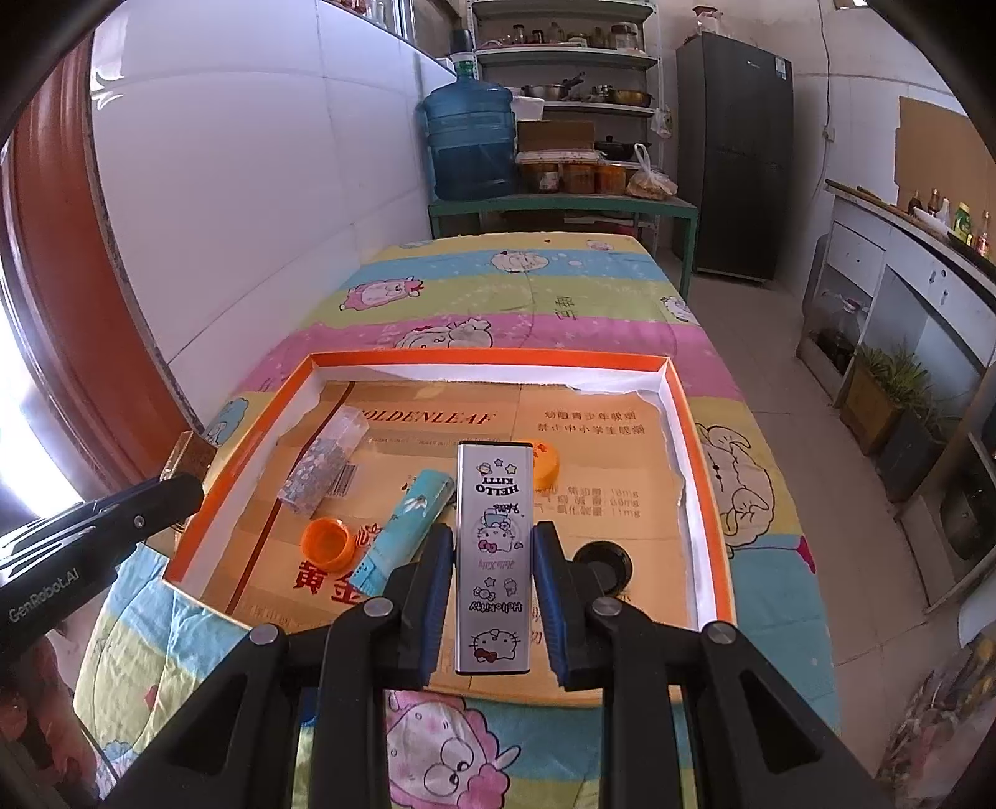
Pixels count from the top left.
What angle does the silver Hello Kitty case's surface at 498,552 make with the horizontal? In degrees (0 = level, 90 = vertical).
30°.
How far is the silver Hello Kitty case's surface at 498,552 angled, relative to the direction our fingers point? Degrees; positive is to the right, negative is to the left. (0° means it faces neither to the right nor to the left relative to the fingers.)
5
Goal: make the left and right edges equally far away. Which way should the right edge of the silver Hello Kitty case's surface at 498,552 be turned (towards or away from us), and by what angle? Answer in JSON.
{"turn": "towards", "degrees": 5}
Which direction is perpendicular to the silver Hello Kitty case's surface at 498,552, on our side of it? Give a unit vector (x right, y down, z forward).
[0.09, -0.37, -0.93]
